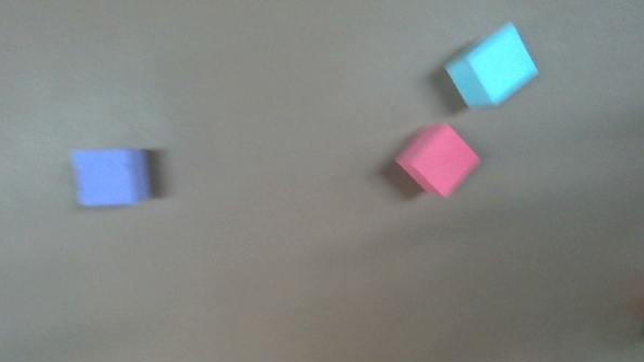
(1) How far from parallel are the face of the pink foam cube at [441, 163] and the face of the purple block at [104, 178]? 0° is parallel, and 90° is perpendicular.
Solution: 1 degree
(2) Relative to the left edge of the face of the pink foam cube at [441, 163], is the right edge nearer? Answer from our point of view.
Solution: no
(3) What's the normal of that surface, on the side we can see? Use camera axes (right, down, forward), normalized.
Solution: x=0.13, y=0.08, z=-0.99
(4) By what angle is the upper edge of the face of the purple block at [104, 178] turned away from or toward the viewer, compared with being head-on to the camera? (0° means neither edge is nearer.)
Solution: 4 degrees toward
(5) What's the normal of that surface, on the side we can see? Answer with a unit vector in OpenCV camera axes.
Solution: x=0.13, y=0.06, z=-0.99
